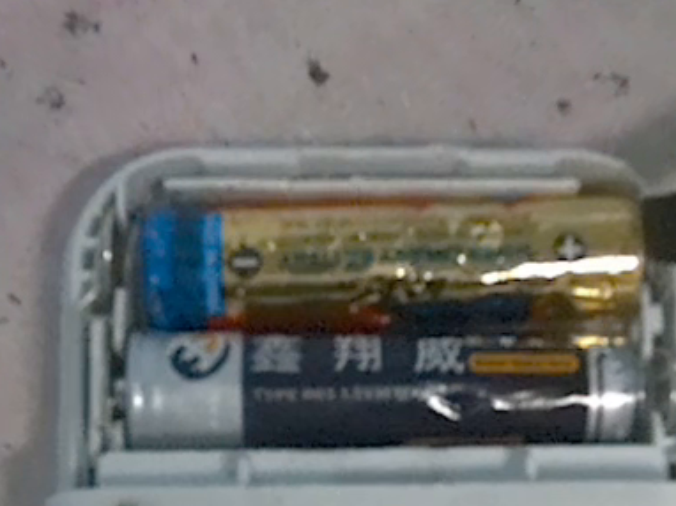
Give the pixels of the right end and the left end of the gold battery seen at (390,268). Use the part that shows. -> (645,262) and (134,274)
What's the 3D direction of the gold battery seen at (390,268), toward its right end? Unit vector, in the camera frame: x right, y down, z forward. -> (1.00, -0.02, 0.03)
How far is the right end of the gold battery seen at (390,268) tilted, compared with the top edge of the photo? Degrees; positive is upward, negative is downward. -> 1
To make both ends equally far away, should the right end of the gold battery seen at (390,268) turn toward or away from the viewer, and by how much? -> turn it 4° toward the viewer
